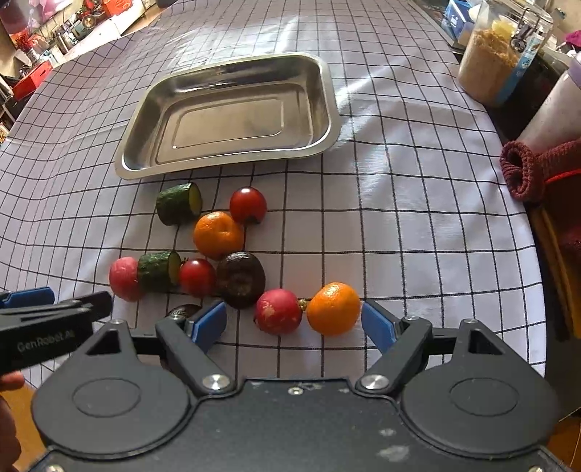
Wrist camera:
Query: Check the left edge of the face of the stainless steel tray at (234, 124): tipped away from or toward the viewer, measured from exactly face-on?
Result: Away from the viewer
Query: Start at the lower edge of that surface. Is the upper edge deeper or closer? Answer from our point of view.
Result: Deeper
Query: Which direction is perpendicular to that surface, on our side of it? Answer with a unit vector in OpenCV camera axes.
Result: [-0.08, -0.34, -0.94]
